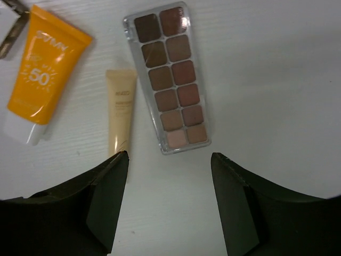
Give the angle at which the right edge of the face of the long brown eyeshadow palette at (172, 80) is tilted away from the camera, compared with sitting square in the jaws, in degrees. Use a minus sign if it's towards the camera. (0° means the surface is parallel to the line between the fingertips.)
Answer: 2
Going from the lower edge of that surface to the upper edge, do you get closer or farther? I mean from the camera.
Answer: closer
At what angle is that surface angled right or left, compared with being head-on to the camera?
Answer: 2° right
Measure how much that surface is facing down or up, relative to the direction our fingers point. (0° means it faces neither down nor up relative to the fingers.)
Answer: 23° up
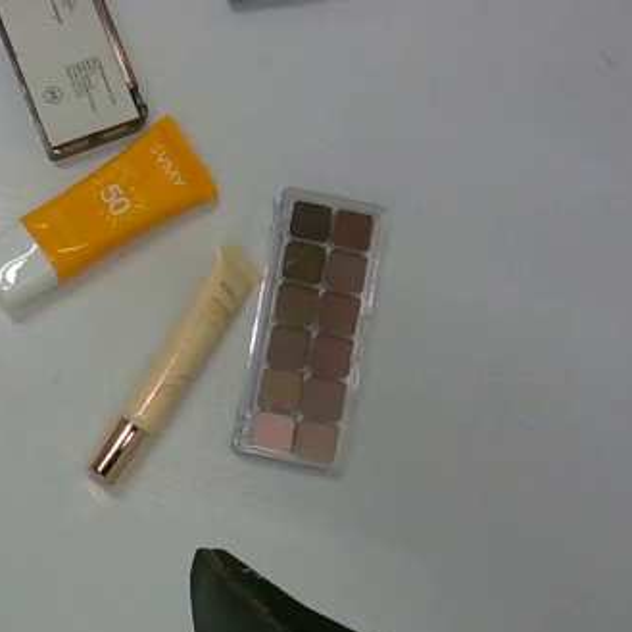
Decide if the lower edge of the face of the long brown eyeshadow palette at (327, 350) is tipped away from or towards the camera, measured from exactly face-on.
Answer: towards
